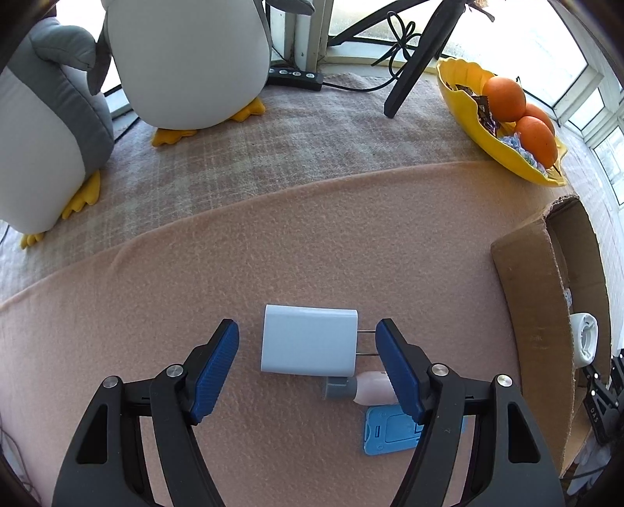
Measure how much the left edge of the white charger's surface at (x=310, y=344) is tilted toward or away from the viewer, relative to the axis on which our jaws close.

toward the viewer by 2 degrees

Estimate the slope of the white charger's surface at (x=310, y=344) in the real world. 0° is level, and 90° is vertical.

2 degrees

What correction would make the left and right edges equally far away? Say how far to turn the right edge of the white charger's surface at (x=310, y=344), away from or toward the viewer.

turn it toward the viewer by 4 degrees

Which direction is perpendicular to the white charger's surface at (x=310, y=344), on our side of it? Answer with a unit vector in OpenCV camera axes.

[0.07, -0.34, -0.94]

